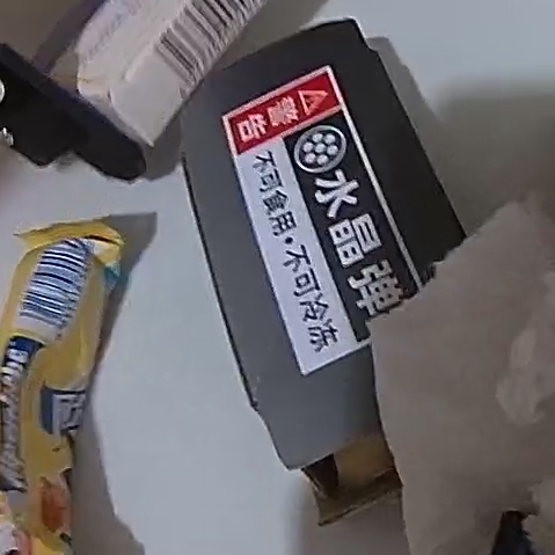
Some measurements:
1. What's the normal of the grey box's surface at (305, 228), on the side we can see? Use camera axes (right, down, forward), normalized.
x=-0.37, y=-0.39, z=-0.84
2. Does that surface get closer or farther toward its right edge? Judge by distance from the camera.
closer
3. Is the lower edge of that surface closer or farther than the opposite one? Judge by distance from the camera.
closer
